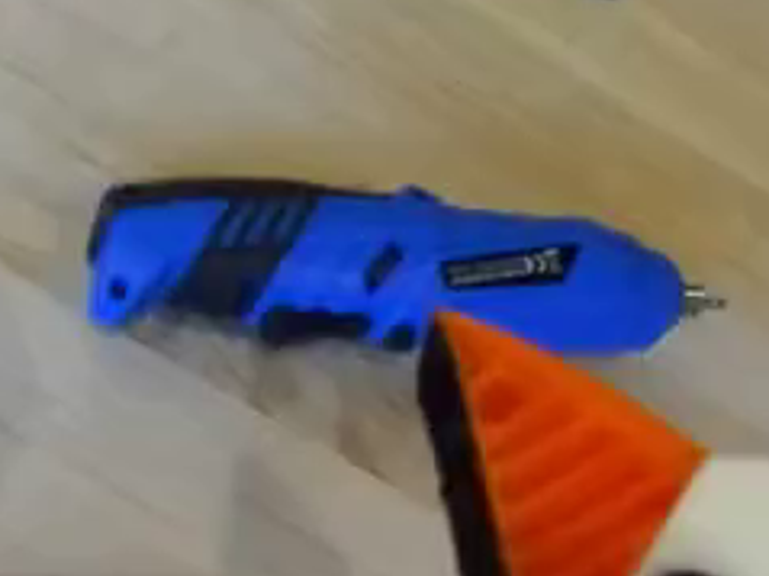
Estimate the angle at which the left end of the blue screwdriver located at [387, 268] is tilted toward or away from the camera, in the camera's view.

25° toward.

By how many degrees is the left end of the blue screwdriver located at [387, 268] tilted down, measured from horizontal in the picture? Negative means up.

-4

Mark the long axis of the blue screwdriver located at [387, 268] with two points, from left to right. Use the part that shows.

[88, 246] and [723, 293]

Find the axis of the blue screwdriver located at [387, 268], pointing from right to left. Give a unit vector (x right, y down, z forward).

x=-0.92, y=-0.07, z=-0.39

